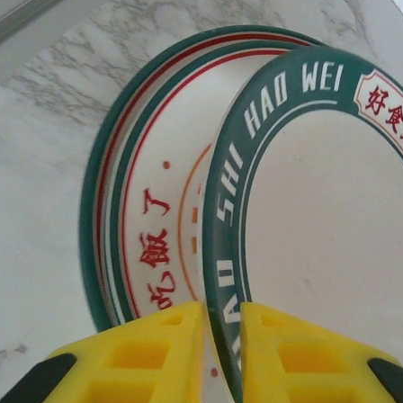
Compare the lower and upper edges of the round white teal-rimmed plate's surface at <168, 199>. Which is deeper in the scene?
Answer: upper
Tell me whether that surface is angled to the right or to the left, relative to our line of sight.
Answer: right
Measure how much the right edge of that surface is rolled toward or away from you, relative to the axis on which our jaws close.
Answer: 30 degrees away
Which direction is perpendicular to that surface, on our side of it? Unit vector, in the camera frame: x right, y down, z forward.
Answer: [0.44, -0.19, -0.88]
